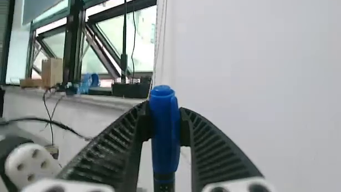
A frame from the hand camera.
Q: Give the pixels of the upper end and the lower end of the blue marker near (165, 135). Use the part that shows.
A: (165, 85) and (165, 191)
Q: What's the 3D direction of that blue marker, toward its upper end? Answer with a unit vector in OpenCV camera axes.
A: x=0.00, y=-0.92, z=-0.39
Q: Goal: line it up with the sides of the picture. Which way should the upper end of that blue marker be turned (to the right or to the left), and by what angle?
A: 0°
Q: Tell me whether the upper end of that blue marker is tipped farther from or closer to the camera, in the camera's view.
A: closer
